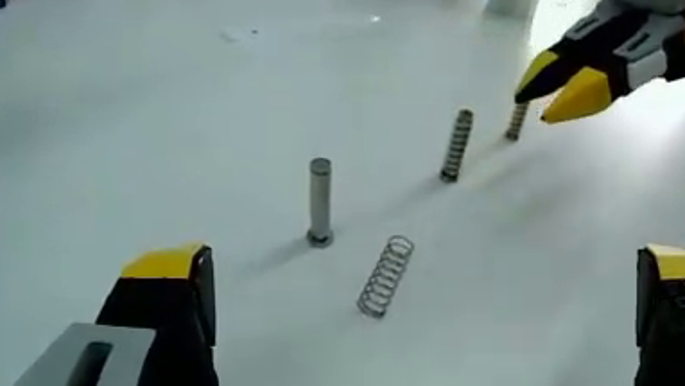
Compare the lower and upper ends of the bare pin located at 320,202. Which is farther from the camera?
Lower
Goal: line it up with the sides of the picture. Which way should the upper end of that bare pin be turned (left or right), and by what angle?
Turn it 1 degree left
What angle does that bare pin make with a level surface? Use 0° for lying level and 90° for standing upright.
90 degrees
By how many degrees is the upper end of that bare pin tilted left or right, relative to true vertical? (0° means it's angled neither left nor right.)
0 degrees
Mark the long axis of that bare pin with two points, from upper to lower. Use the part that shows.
321,158 and 319,245
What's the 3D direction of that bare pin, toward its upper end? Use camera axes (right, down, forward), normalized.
[0.06, -0.74, -0.67]
